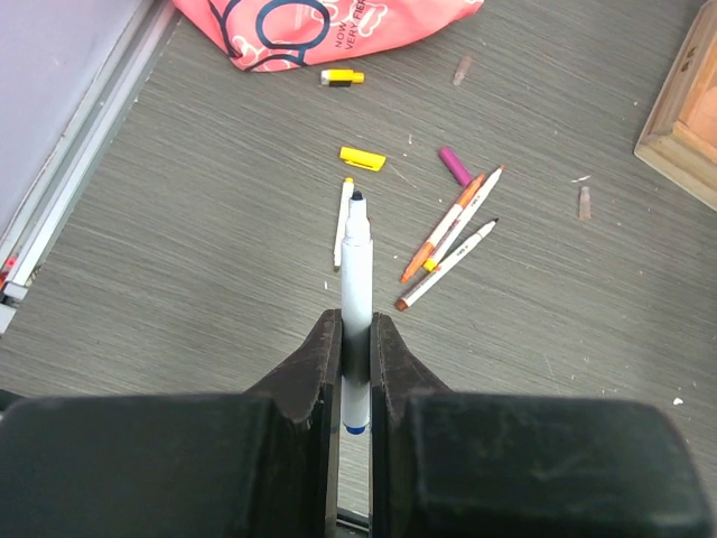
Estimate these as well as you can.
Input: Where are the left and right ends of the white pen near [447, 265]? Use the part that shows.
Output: [397, 309] and [498, 219]
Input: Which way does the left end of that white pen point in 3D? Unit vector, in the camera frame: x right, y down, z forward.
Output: x=-0.74, y=0.62, z=-0.25
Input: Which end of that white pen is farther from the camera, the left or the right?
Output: right
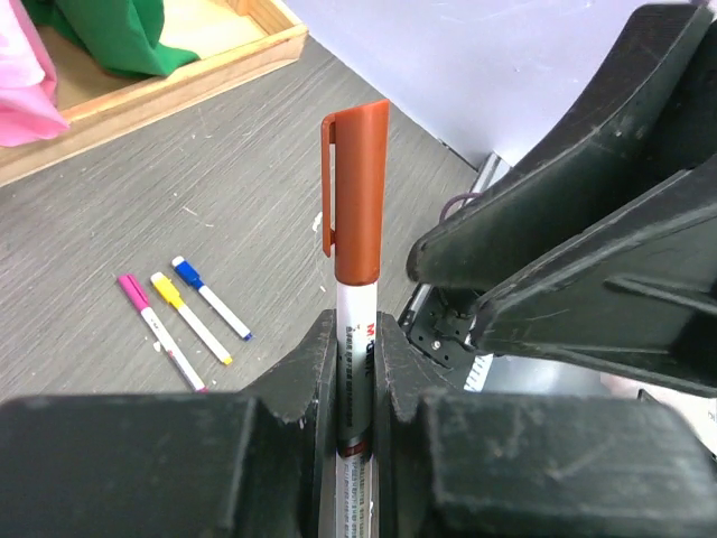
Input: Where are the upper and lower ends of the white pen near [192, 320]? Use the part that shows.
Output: [154, 274] and [229, 363]
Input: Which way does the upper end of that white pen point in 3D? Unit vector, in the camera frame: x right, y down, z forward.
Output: x=-0.65, y=-0.76, z=0.00
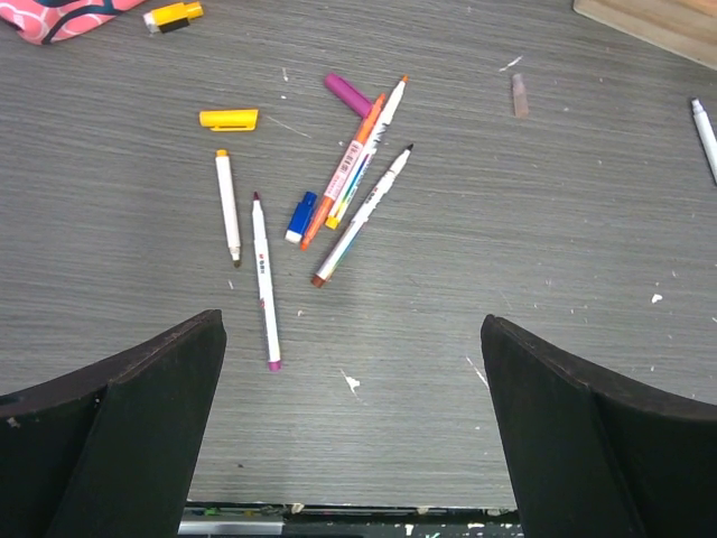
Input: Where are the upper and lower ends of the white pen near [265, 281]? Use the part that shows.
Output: [254, 192] and [276, 371]
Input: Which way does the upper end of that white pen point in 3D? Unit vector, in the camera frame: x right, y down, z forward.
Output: x=-0.12, y=-0.99, z=-0.02
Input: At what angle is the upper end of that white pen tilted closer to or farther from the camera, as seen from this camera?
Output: closer by 1 degree
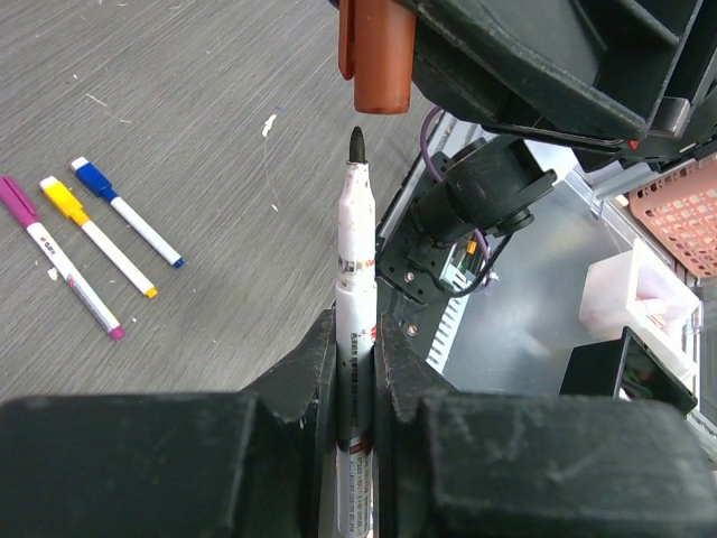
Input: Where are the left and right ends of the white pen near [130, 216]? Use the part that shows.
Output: [74, 160] and [181, 265]
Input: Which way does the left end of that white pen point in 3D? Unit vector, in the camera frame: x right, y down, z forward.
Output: x=-0.67, y=-0.72, z=-0.17
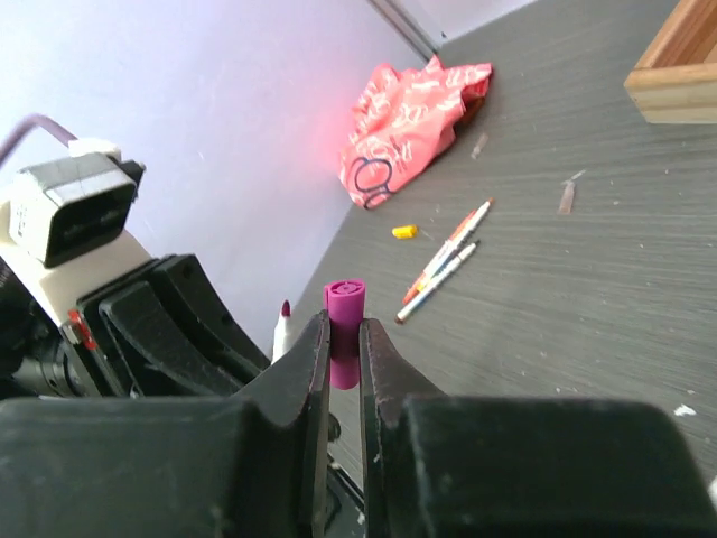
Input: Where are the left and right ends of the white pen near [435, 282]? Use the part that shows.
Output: [395, 321] and [476, 243]
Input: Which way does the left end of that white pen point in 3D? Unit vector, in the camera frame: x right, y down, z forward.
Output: x=-0.66, y=0.69, z=0.29
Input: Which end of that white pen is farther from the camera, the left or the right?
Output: left
